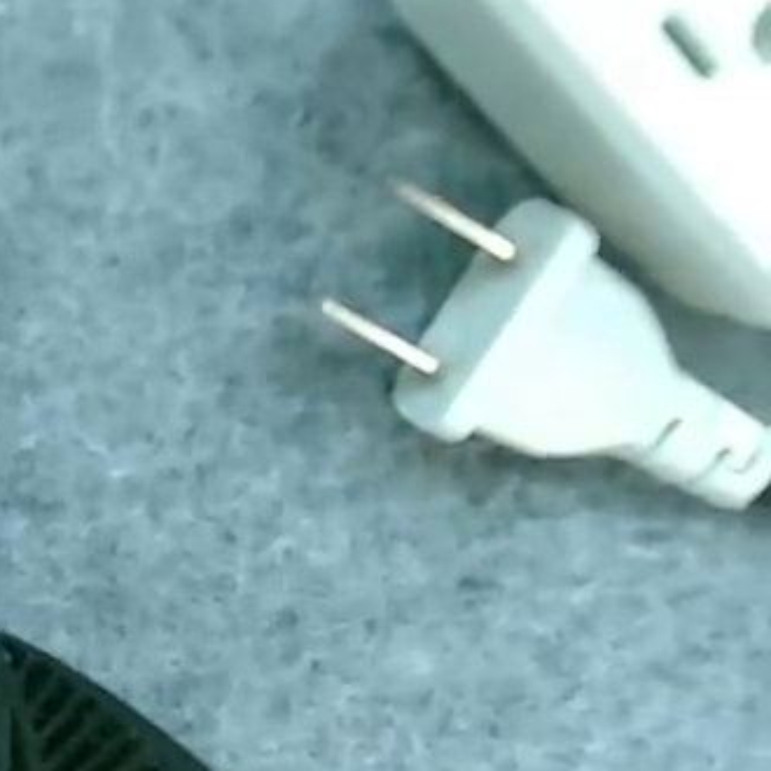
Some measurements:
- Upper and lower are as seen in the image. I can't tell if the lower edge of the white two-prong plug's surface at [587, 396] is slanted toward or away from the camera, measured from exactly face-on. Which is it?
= Away
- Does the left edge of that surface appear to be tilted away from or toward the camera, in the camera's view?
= Toward
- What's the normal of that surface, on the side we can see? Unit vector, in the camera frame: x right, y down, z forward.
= (0.45, 0.31, -0.84)
